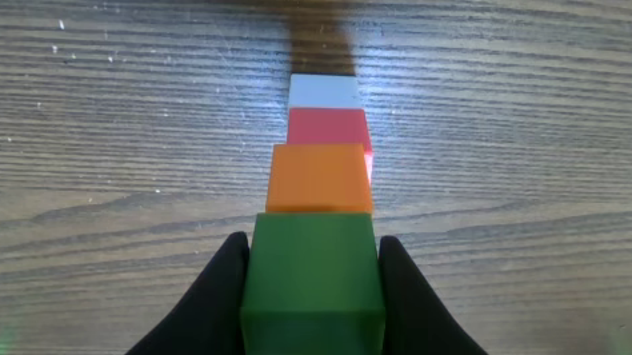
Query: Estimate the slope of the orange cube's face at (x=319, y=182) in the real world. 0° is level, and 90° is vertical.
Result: 85°
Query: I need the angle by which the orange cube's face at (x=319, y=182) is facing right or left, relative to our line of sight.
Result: 2° left
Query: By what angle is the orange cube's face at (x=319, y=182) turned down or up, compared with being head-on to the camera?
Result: 47° up
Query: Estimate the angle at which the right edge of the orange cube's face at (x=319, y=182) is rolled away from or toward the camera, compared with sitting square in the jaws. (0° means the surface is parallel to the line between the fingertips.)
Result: 2° toward the camera
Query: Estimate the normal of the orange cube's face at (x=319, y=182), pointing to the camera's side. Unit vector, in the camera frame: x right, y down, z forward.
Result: [-0.03, -0.74, -0.67]
